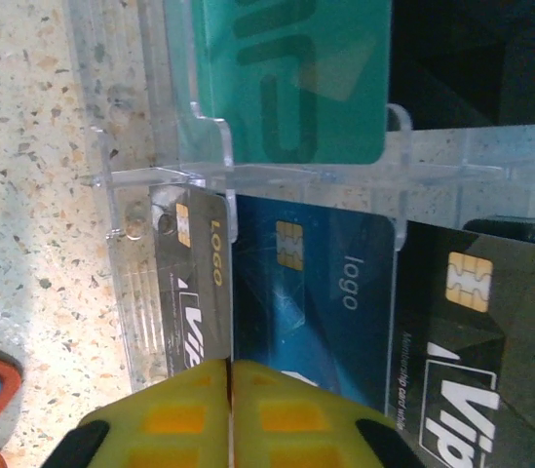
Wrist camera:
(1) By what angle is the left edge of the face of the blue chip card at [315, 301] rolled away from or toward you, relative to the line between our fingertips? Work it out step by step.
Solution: Normal (right, down, forward): x=-0.65, y=0.21, z=-0.73
Line between the fingertips: x=0.99, y=-0.01, z=0.10
Result: 47 degrees away from me
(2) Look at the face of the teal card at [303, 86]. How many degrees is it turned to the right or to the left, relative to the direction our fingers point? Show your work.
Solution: Normal (right, down, forward): x=-0.62, y=0.22, z=-0.75
Fingers: x=-0.10, y=-0.43, z=0.90
Result: 45 degrees to the left
